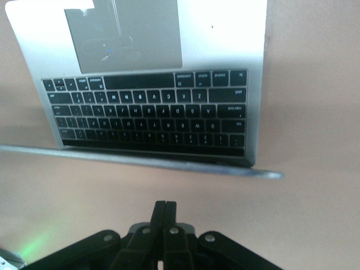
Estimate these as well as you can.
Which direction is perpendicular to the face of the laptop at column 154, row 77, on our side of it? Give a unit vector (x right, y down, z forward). [-0.27, 0.42, -0.87]
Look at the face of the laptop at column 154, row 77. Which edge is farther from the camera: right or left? Left
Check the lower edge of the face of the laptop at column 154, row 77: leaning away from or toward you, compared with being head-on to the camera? Away
